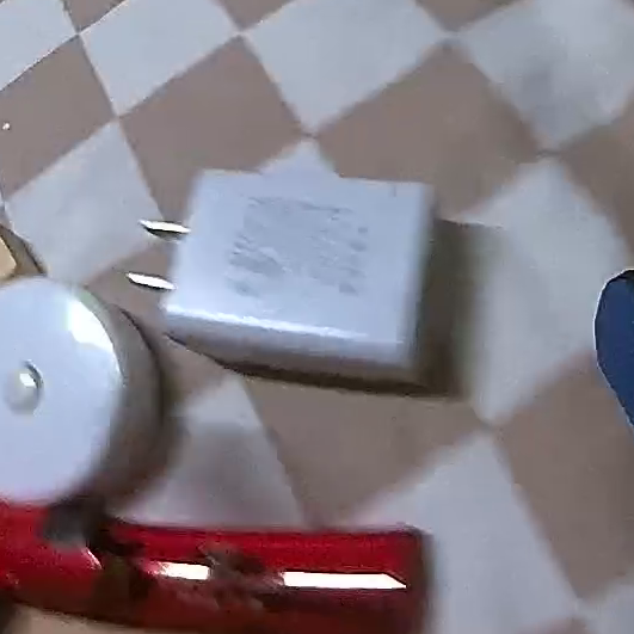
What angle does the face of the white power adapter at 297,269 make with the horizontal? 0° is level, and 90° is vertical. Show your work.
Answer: Normal (right, down, forward): [-0.27, -0.31, -0.91]
Up: [-0.28, -0.25, -0.93]
Result: 3 deg
